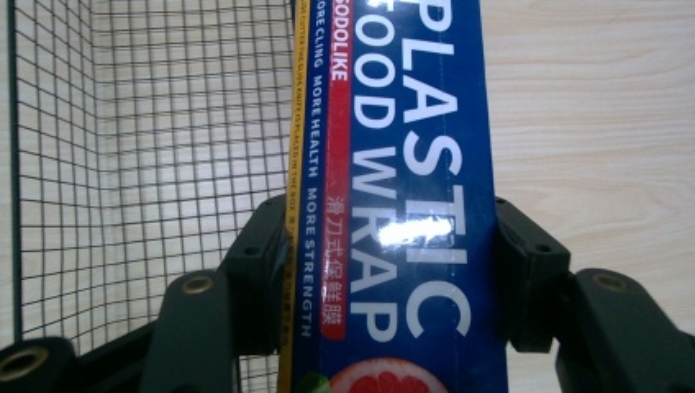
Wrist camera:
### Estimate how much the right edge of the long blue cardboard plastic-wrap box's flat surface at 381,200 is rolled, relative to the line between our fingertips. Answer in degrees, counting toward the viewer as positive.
-7

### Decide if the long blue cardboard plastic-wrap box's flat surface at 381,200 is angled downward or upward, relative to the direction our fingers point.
Up.

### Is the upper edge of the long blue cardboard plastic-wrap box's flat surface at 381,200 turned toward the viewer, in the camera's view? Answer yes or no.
No.

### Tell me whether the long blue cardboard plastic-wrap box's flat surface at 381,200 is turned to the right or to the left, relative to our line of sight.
Right.

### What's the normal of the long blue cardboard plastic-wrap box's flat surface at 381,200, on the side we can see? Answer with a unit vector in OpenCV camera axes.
[0.12, -0.22, -0.97]

